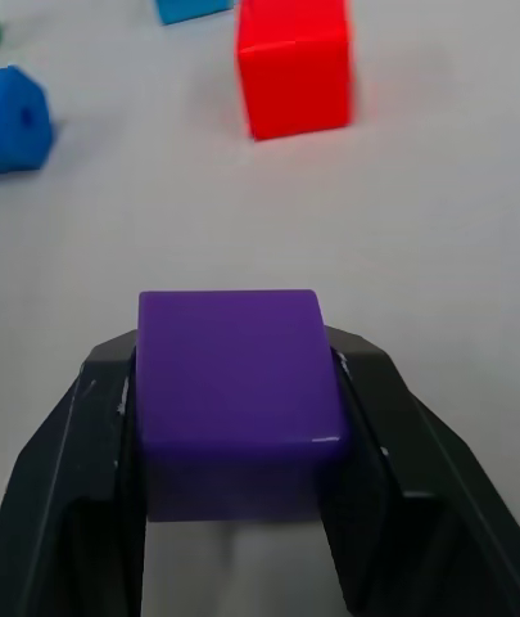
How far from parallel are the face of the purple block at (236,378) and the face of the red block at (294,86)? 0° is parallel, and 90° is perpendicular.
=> 86°
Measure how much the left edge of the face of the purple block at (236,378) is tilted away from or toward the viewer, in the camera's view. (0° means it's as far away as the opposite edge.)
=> toward by 5°
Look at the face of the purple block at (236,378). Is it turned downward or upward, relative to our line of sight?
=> up
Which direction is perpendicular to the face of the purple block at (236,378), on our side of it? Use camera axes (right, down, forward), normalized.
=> (0.11, -0.54, -0.83)
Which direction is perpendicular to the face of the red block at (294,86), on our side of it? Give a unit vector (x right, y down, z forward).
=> (0.00, 0.80, -0.60)
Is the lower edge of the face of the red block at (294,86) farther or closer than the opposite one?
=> farther
